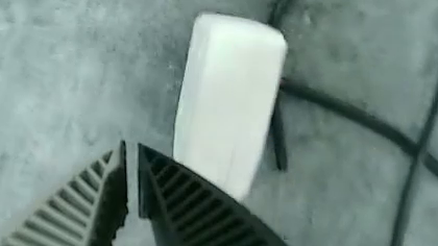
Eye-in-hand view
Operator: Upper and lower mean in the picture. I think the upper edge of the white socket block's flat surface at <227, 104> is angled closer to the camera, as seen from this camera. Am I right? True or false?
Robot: True
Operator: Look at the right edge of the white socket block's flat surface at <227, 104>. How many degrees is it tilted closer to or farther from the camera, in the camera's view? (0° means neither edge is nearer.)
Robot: 10 degrees farther
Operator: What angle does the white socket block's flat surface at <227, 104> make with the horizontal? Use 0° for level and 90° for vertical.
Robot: 5 degrees
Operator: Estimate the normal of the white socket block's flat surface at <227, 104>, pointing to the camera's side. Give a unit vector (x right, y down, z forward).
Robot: (0.15, 0.20, -0.97)
